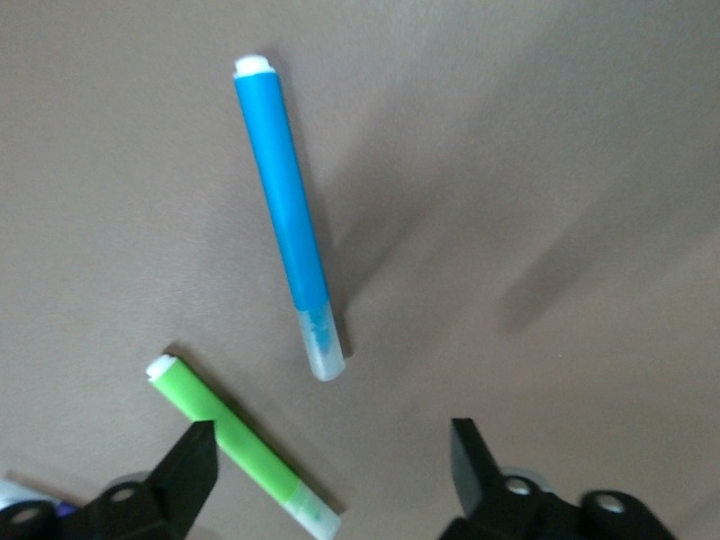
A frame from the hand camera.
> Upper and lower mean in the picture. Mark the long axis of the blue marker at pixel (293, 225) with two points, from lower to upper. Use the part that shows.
(332, 379) and (250, 55)
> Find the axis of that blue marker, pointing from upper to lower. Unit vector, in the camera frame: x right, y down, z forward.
(0.19, 0.92, 0.35)
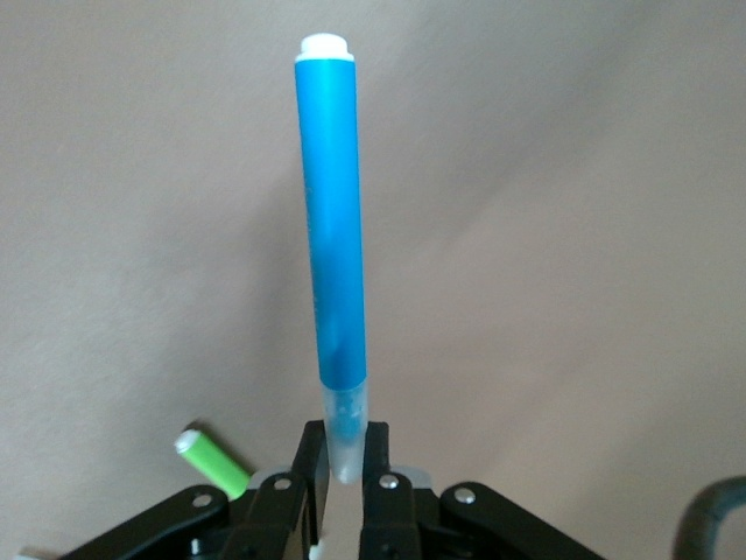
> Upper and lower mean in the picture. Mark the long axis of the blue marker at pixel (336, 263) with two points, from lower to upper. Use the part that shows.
(353, 482) and (320, 34)
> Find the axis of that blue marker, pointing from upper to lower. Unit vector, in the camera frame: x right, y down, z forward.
(0.04, 0.92, 0.38)
